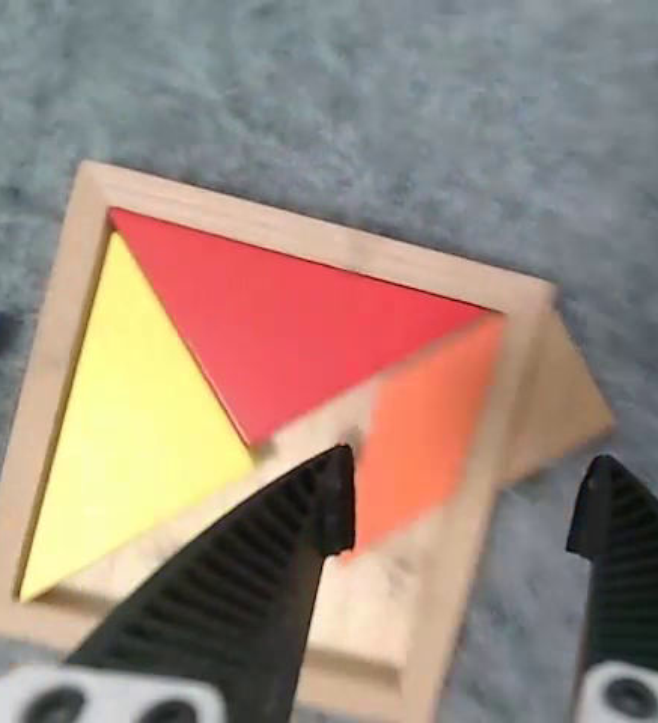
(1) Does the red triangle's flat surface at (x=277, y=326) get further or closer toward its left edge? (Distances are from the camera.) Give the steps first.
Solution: Normal (right, down, forward): x=-0.10, y=0.03, z=-0.99
Result: Further
